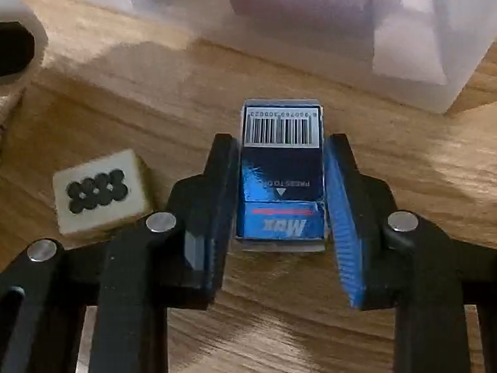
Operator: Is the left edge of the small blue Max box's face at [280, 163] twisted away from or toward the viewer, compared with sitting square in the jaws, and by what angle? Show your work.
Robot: Normal (right, down, forward): [-0.08, -0.33, -0.94]
Line between the fingertips: [1.00, 0.01, -0.06]
Result: Away from the viewer by 2°
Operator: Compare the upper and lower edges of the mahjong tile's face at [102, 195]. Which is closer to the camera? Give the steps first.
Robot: Normal (right, down, forward): [-0.09, -0.35, -0.93]
Result: The lower edge
